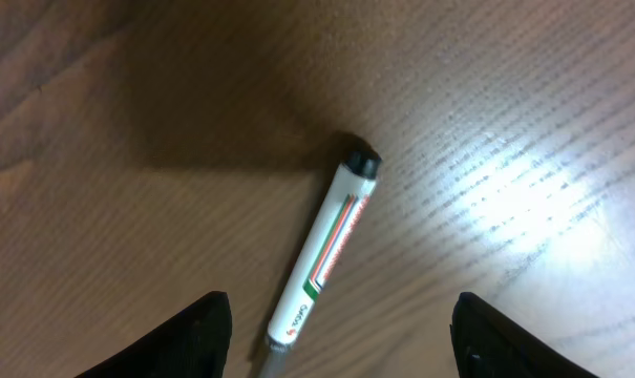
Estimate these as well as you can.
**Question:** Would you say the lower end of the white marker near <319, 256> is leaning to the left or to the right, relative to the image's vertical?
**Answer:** to the left

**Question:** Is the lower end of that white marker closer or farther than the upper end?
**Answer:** farther

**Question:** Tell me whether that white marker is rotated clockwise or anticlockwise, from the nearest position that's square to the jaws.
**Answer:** clockwise

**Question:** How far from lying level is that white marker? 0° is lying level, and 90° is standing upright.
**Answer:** 0 degrees

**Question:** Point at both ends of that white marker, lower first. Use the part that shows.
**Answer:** <261, 377> and <370, 150>

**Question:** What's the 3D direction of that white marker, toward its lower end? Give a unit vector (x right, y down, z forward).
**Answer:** x=-0.37, y=0.85, z=0.38

